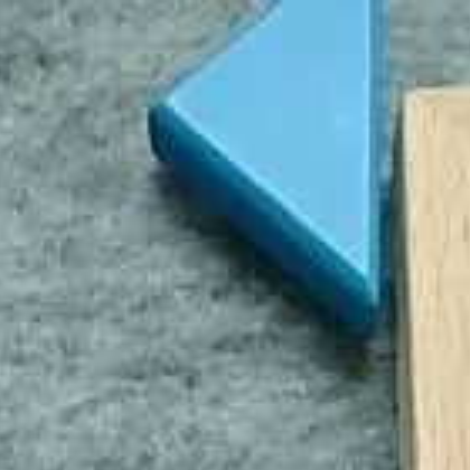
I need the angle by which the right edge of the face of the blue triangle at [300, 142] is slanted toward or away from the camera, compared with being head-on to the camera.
4° away from the camera
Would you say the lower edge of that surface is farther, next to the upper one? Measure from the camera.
nope
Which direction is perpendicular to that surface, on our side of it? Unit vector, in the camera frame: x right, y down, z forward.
(0.03, -0.58, -0.82)
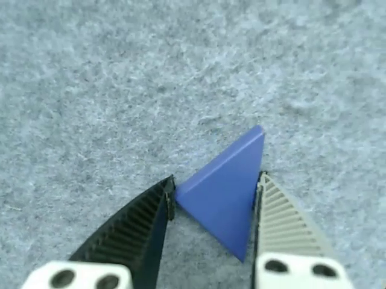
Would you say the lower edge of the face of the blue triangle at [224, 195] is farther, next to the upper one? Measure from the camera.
yep
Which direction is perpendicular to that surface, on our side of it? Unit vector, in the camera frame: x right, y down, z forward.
(0.04, 0.38, -0.93)
